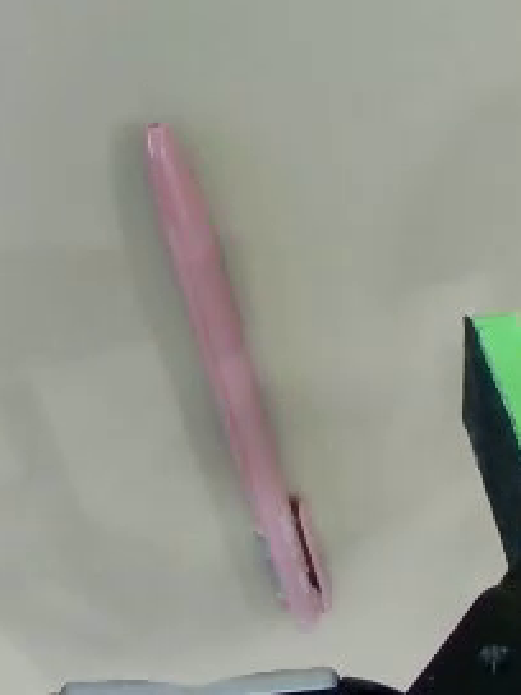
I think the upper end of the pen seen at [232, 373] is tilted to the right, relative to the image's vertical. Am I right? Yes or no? no
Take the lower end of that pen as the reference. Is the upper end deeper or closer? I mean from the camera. closer
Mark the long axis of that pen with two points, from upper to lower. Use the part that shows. [154, 123] and [312, 623]
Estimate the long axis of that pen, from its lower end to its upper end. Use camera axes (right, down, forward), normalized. (-0.23, -0.78, -0.59)
